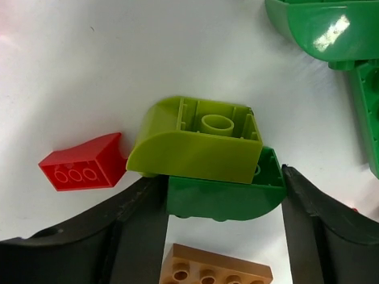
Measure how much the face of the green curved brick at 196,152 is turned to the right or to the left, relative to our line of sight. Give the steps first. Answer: Normal (right, down, forward): (-0.07, 0.49, -0.87)
Result: To the left by 4°
